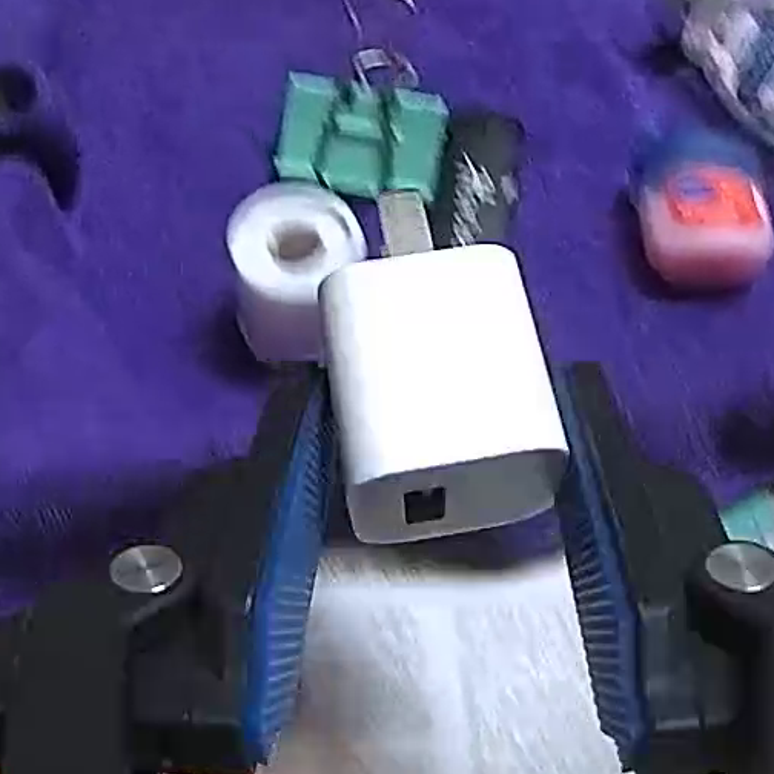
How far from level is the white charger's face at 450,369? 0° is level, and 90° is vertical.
7 degrees.

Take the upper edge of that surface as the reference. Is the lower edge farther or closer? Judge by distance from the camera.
Closer.

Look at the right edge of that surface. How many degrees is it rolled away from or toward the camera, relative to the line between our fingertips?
Away from the camera by 1 degree.

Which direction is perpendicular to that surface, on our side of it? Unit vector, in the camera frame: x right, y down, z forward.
(-0.01, -0.36, -0.93)

